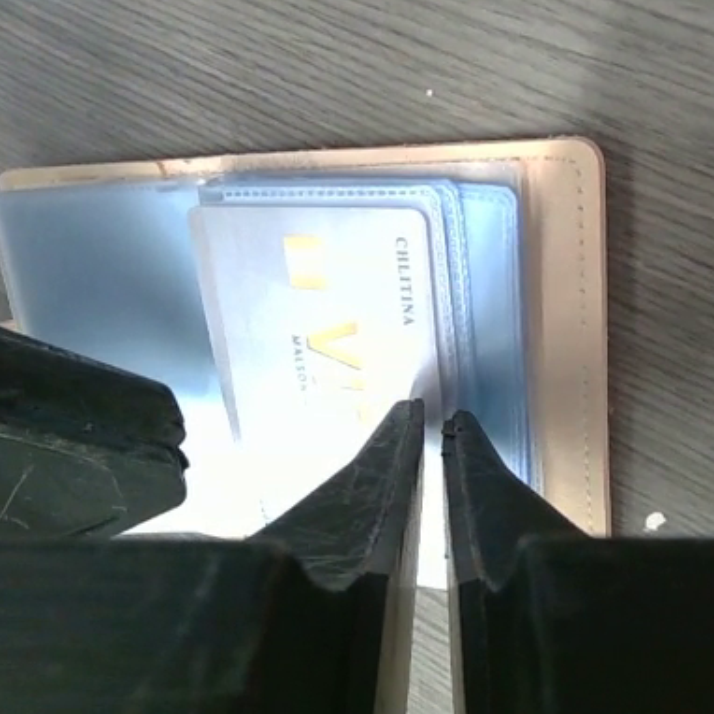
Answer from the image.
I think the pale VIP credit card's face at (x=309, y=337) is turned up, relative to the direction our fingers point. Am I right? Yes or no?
Yes

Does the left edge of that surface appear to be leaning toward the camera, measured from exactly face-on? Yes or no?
No

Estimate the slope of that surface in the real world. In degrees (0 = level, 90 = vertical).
3 degrees

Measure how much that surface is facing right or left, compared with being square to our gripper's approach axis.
Left by 25 degrees

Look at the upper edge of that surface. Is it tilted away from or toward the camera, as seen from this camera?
Toward the camera

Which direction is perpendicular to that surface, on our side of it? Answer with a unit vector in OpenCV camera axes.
x=-0.48, y=0.39, z=-0.79

